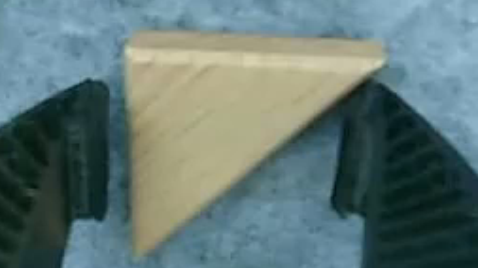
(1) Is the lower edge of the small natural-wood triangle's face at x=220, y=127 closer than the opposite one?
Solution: No
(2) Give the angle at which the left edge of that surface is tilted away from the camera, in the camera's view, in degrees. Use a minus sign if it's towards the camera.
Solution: 4
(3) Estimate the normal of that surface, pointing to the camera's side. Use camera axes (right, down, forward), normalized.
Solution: [-0.04, 0.49, -0.87]
